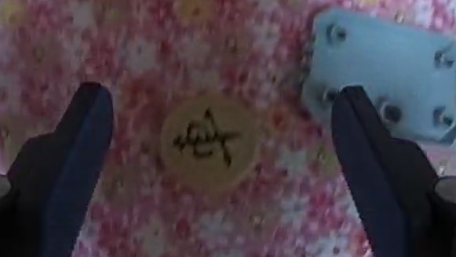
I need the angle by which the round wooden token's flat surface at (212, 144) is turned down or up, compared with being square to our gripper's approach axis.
45 degrees up
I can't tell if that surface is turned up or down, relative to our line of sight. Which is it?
Up
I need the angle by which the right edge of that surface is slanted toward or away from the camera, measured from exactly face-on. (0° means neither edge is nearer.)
4 degrees away
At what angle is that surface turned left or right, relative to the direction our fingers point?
5 degrees right
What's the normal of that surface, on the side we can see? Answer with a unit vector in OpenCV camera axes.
x=0.09, y=-0.19, z=-0.98
